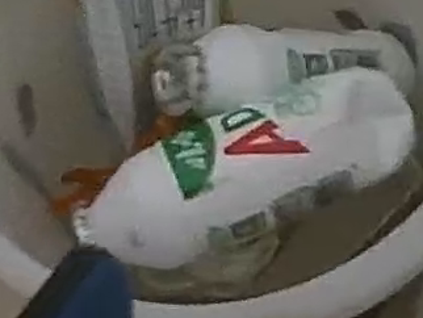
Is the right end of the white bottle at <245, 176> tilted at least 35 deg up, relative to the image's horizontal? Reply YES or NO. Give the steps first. Ends: right <407, 102>; left <83, 249>
Result: NO
